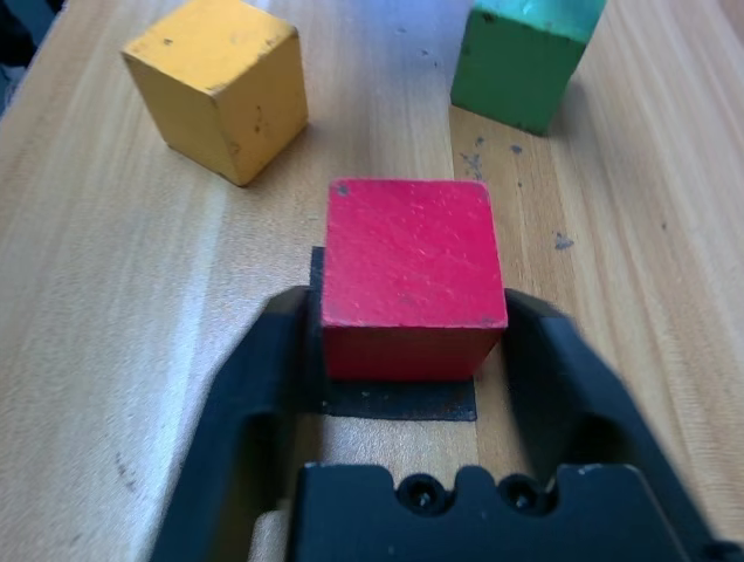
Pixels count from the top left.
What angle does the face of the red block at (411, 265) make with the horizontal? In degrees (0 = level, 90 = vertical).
2 degrees

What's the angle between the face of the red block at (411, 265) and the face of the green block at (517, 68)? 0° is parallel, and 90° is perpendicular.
89 degrees

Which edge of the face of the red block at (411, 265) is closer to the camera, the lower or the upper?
Lower

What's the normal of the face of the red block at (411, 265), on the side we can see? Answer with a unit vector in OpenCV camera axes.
(0.03, -0.45, -0.89)

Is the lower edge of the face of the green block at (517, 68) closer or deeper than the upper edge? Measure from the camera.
Deeper

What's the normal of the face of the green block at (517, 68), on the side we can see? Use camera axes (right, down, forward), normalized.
(-0.42, 0.80, -0.43)

